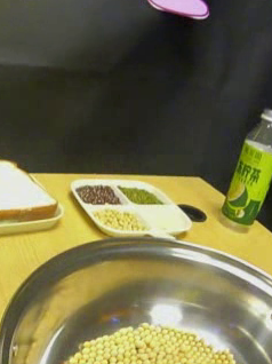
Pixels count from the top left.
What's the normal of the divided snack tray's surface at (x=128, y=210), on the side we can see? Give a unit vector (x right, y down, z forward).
x=0.23, y=-0.90, z=-0.36
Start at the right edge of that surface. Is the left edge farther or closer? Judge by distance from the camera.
closer
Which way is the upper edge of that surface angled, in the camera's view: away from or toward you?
away
